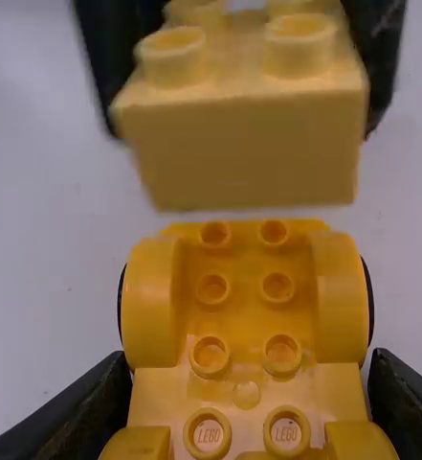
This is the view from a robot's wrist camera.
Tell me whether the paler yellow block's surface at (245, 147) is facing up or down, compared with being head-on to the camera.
Down
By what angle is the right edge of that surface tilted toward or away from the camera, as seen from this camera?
Toward by 3 degrees
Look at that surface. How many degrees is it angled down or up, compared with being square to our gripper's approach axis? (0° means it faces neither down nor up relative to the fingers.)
Down by 15 degrees
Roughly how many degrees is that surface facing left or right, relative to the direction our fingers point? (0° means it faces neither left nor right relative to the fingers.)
Left by 2 degrees
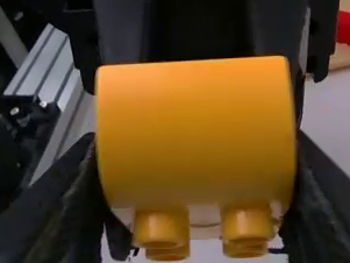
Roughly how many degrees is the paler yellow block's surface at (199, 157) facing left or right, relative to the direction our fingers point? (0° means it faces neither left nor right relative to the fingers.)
Right by 2 degrees
